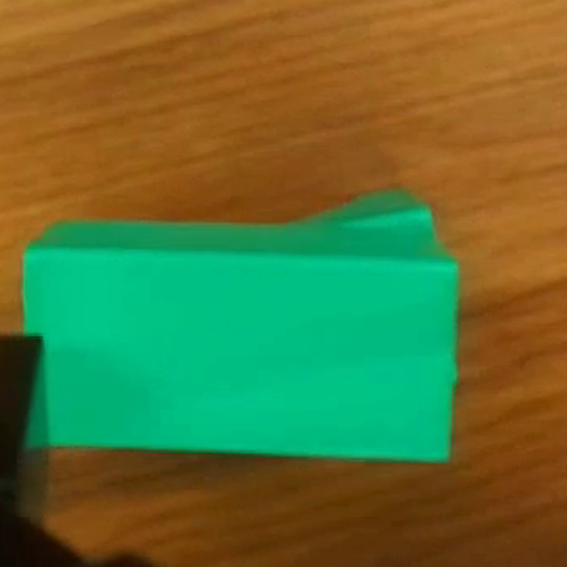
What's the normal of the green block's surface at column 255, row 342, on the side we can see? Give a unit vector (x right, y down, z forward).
(0.01, 0.22, -0.98)
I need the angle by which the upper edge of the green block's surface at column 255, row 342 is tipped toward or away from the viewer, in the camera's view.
toward by 15°
